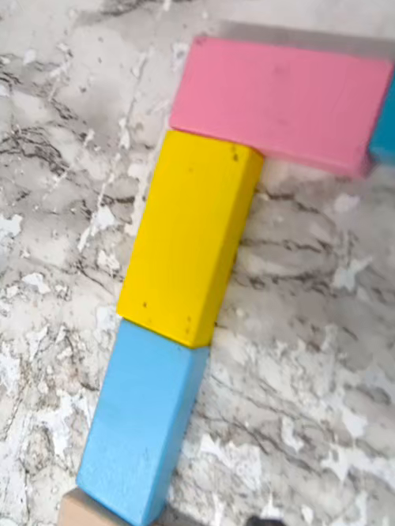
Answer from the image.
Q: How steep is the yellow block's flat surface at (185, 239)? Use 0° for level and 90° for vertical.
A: 0°
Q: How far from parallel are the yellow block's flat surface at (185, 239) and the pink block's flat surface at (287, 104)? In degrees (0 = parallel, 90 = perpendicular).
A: 0°
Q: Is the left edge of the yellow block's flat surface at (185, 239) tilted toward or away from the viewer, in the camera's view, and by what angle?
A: 22° away
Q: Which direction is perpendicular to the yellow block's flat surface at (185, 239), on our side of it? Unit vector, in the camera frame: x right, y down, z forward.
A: x=-0.36, y=-0.06, z=-0.93
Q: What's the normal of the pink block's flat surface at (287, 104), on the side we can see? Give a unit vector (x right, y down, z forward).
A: x=-0.35, y=-0.06, z=-0.93
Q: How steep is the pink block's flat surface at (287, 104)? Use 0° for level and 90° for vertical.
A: 1°
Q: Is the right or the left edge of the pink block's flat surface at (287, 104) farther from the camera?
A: left
